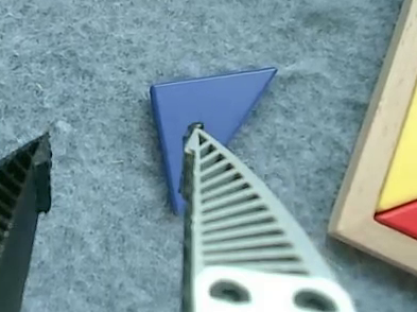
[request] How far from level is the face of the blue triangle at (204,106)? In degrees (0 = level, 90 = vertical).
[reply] 4°
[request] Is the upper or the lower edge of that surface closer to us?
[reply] the lower edge
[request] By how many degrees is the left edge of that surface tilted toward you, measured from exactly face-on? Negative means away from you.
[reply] 13
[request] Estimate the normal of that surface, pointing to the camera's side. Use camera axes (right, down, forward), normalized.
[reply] (0.23, -0.16, -0.96)
